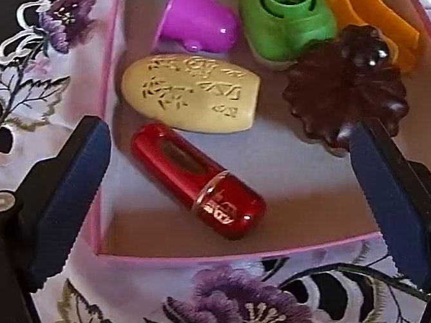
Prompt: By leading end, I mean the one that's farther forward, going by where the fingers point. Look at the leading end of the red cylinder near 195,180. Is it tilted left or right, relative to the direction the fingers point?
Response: Left.

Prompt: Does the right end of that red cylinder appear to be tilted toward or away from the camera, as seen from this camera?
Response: Toward.

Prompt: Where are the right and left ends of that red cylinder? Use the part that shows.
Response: 252,230 and 140,128

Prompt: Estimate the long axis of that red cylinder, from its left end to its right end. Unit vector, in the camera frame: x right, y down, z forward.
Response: [0.71, 0.63, -0.31]

